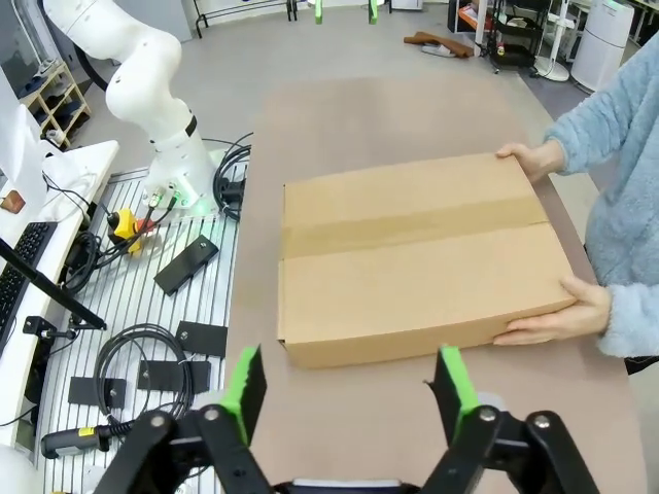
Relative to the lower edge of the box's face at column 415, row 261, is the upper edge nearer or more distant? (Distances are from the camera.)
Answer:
More distant
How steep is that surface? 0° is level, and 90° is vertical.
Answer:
1 degree
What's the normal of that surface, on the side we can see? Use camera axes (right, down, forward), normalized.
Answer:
[-0.11, -0.57, -0.81]
